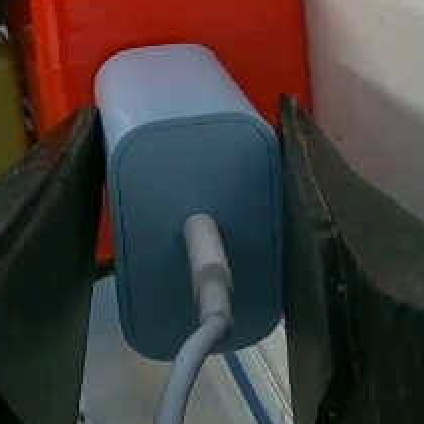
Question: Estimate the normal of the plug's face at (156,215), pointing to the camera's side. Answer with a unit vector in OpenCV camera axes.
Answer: [0.20, 0.35, -0.91]

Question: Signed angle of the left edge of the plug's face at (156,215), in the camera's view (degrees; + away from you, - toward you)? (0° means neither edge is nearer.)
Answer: -8

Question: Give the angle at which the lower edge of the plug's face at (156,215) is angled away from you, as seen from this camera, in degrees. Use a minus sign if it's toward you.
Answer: 21

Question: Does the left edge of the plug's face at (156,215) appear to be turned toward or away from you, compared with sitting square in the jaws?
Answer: toward me

